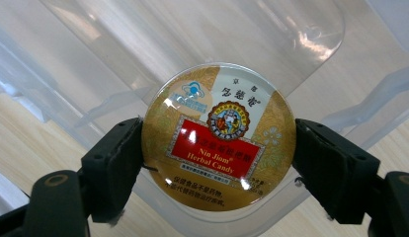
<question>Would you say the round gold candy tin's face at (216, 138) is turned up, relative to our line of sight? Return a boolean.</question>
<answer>false</answer>
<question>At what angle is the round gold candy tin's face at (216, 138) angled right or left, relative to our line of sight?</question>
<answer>right by 5 degrees</answer>
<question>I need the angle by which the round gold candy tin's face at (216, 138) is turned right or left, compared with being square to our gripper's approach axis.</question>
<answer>0 degrees</answer>
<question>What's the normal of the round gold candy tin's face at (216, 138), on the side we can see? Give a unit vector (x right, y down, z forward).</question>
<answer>x=0.03, y=0.17, z=-0.99</answer>
